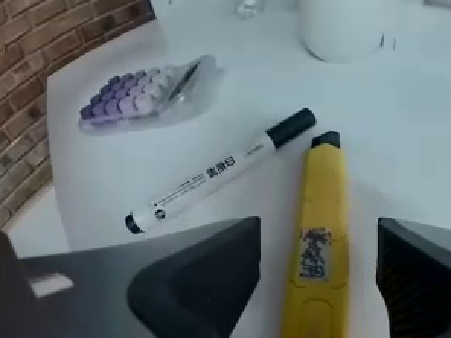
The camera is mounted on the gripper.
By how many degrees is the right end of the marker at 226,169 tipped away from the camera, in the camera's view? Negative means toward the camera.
-1
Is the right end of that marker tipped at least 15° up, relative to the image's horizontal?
Yes.
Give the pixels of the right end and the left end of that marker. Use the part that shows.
313,114 and 128,230
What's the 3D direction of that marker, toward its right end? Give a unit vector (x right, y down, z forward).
x=0.85, y=-0.53, z=-0.02
